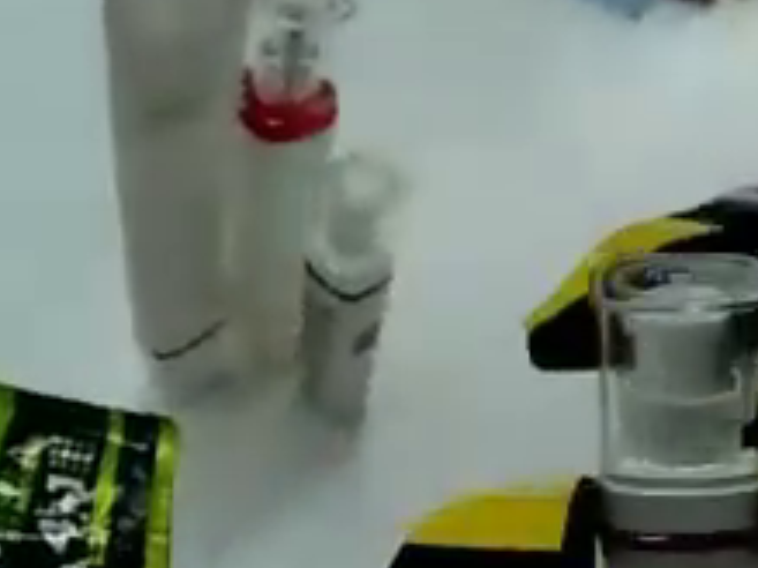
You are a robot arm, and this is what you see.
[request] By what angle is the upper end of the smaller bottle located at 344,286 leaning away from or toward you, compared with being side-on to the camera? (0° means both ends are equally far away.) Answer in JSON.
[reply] {"direction": "toward", "degrees": 40}
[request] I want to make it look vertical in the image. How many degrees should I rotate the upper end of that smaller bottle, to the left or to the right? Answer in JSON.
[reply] {"turn": "left", "degrees": 8}
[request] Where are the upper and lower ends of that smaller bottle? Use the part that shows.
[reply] 367,155 and 328,417
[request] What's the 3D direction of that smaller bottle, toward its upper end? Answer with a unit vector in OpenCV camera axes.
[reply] (0.16, -0.77, -0.61)
